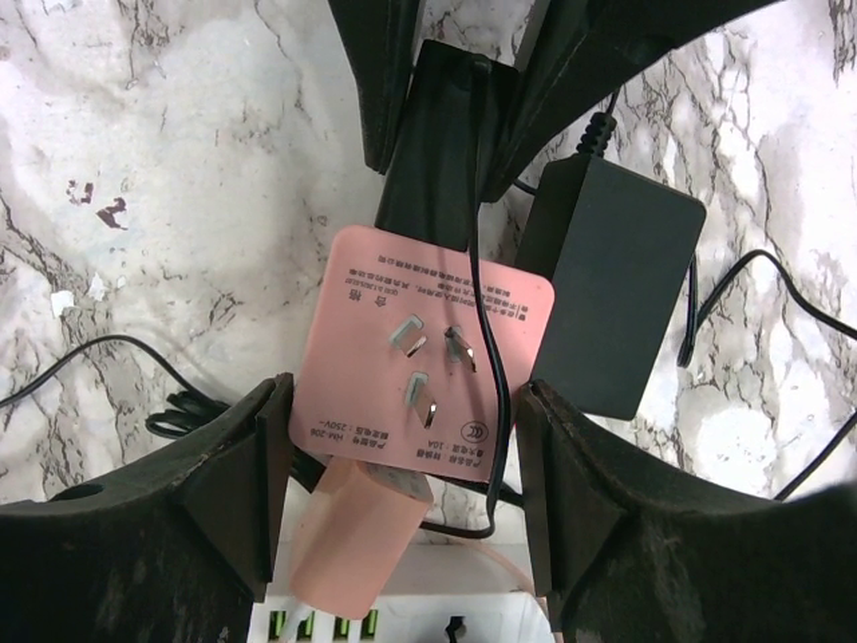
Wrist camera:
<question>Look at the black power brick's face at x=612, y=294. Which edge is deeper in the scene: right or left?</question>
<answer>Right</answer>
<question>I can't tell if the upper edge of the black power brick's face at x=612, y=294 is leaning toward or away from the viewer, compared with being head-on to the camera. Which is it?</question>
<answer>Toward</answer>
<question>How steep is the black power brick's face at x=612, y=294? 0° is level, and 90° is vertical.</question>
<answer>3 degrees</answer>
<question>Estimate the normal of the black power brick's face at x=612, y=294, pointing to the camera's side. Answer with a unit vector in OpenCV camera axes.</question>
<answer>[0.21, 0.21, -0.95]</answer>
